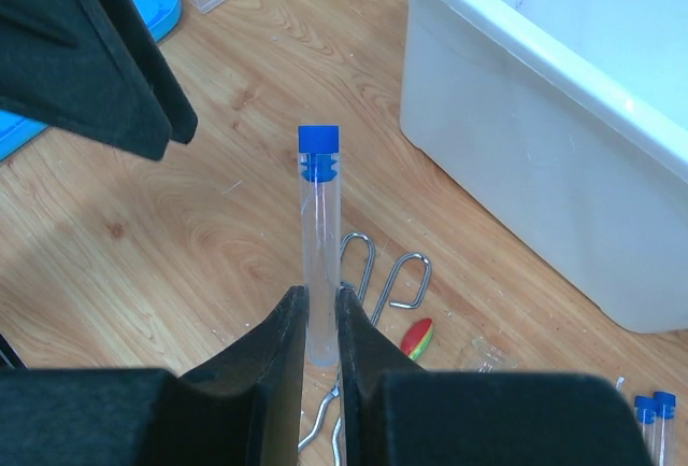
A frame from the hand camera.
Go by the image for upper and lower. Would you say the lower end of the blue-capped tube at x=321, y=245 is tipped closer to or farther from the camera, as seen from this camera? farther from the camera
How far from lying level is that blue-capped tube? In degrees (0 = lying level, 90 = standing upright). 40°
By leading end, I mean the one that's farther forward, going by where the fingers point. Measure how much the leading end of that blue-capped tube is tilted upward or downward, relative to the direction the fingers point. 59° upward
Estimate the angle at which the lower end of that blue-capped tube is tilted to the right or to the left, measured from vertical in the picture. 1° to the right
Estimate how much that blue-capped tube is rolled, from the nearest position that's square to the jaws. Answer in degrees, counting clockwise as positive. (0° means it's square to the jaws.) -1
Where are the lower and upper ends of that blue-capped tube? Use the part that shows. x=324, y=366 and x=318, y=125
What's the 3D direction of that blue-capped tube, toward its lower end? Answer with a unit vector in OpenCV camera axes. (0.00, 0.96, 0.30)
